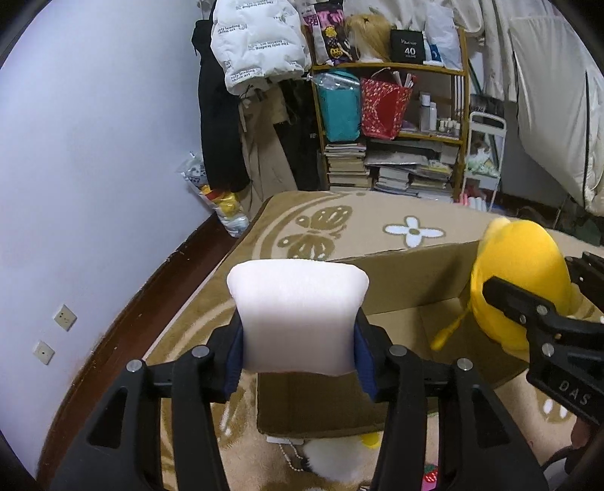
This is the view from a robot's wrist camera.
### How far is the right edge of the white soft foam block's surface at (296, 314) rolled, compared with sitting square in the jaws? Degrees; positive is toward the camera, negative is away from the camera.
0

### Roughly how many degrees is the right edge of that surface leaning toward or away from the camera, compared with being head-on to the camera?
0 degrees

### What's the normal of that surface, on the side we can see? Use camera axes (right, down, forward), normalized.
(0.02, -0.31, -0.95)

